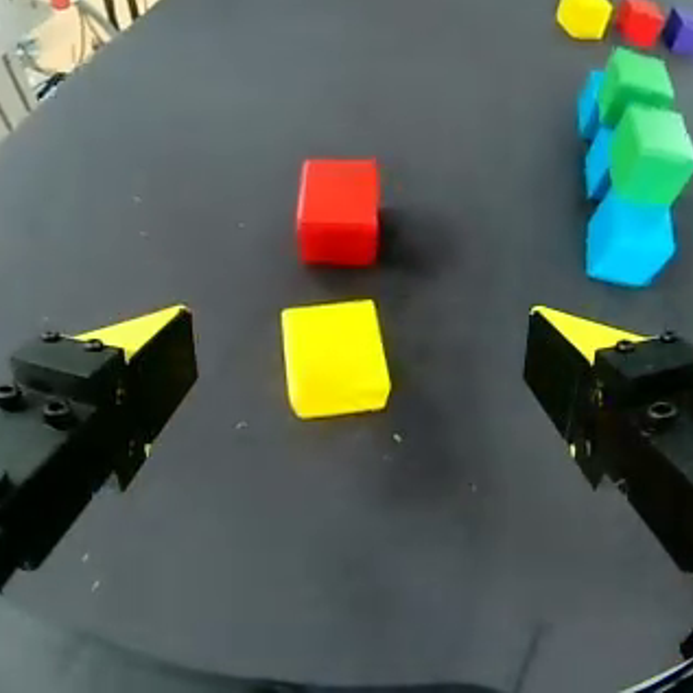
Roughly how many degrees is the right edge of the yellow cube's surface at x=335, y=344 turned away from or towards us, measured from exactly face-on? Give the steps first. Normal (right, down, forward): x=0.02, y=-0.36, z=-0.93
Result: 0°
